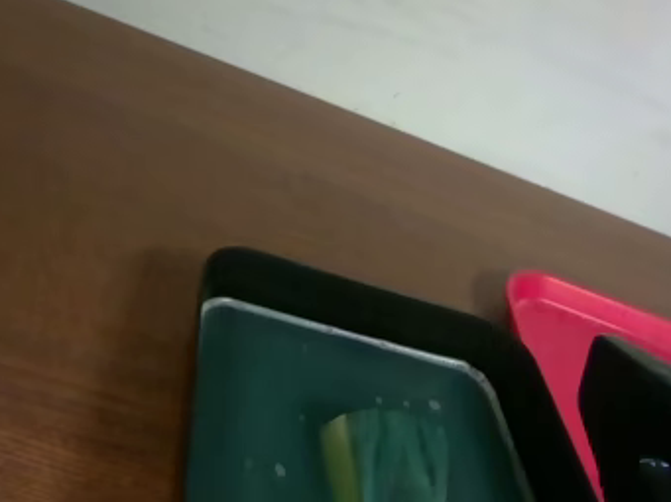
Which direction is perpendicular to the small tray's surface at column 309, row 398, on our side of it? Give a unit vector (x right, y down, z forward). [0.41, -0.70, -0.58]
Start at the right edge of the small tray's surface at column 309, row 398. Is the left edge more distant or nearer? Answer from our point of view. Nearer
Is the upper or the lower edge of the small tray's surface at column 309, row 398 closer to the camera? The lower edge
